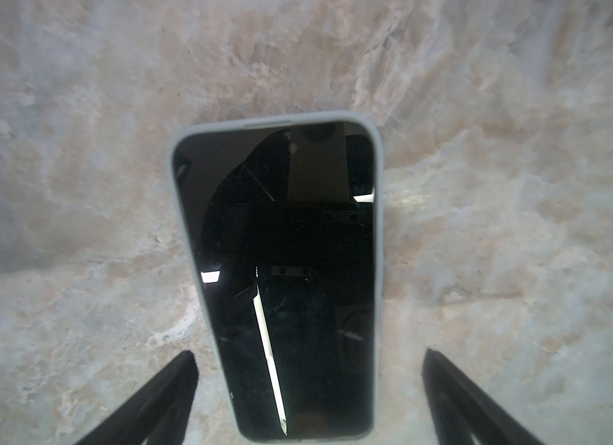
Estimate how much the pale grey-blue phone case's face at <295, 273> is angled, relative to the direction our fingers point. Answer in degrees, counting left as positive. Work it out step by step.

Normal (right, down, forward): x=-0.04, y=0.32, z=-0.95
Fingers: x=0.00, y=-0.45, z=0.89
Result: 2

